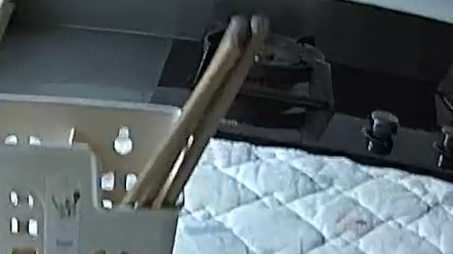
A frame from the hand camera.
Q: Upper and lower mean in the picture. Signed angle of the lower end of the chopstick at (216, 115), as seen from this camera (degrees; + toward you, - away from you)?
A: -48
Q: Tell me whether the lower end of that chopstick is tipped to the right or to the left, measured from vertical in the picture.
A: To the left.
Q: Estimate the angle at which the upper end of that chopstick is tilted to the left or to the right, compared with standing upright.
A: 18 deg to the right.
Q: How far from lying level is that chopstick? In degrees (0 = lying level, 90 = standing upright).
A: 58 deg.
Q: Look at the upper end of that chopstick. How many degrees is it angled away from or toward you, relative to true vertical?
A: 28 deg toward me.
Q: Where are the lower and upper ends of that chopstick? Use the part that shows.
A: (158, 210) and (270, 20)
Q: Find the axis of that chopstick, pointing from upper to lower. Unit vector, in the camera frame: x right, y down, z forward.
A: x=-0.37, y=0.58, z=0.72
